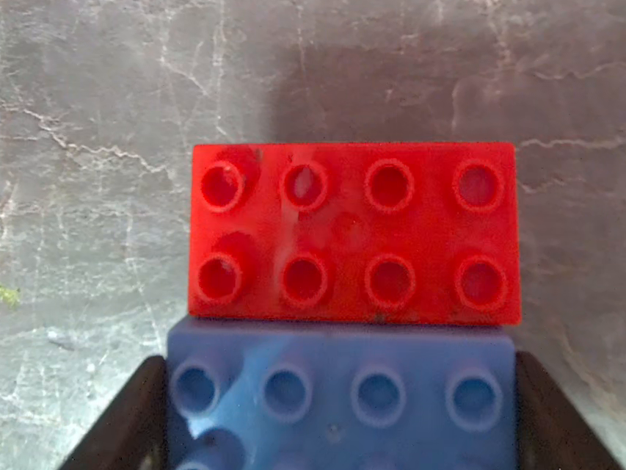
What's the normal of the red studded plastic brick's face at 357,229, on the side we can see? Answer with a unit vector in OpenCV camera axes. (-0.14, 0.14, -0.98)
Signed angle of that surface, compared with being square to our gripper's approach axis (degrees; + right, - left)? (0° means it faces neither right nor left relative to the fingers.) -5
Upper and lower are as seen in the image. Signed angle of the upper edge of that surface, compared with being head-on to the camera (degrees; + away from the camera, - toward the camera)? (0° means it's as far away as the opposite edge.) -7
